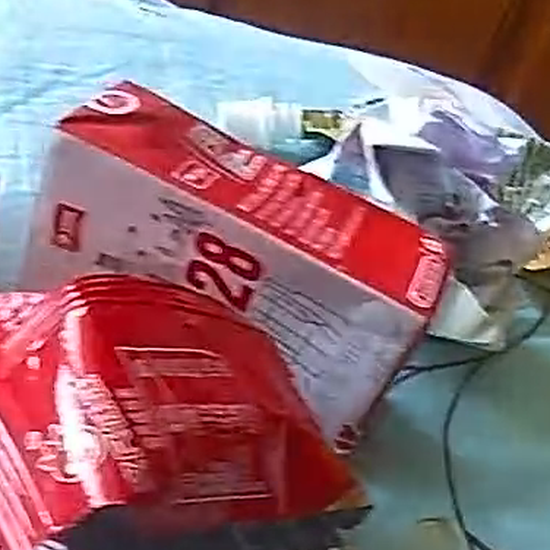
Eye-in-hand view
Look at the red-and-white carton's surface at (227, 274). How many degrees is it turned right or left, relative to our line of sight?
19° left

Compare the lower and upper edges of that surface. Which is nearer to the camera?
Upper

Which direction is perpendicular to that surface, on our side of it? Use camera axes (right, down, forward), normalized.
x=-0.27, y=0.37, z=-0.89

